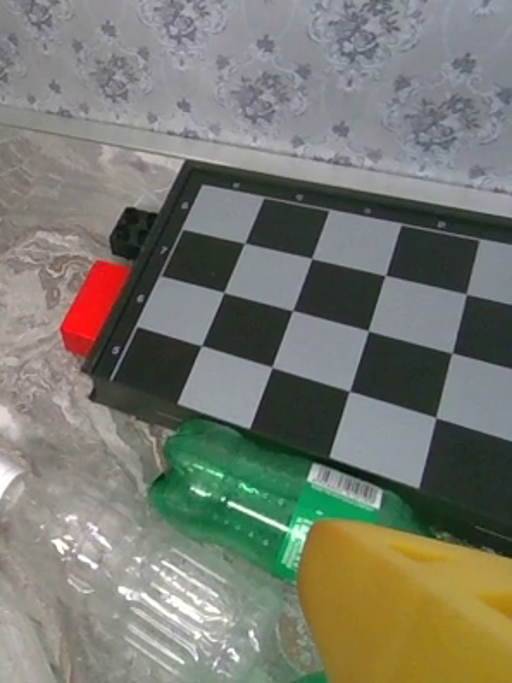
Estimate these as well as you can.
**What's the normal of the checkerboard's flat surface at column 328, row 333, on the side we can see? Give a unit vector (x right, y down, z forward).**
(0.07, -0.50, -0.86)

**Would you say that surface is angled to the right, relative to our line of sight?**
Yes

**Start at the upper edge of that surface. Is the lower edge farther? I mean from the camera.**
No

